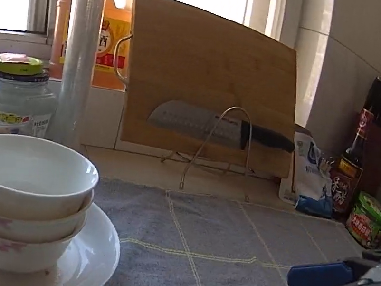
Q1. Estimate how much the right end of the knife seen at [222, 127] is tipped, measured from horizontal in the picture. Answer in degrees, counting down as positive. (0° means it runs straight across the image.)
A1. 13

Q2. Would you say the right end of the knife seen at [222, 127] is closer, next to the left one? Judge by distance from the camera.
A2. No

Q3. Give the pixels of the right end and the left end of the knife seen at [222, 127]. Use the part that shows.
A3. [294, 146] and [148, 112]

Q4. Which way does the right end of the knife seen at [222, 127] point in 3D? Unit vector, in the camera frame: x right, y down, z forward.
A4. [0.90, 0.14, 0.42]

